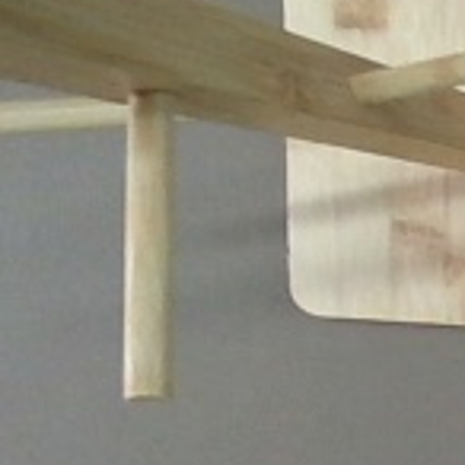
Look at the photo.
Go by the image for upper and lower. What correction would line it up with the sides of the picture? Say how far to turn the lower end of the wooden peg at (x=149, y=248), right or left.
turn it right by 1°
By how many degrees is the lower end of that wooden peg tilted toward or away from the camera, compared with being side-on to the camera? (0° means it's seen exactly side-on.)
toward by 20°
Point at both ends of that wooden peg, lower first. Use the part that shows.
(x=146, y=400) and (x=152, y=92)
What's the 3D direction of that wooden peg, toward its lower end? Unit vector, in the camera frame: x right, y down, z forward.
(-0.05, 0.94, -0.35)
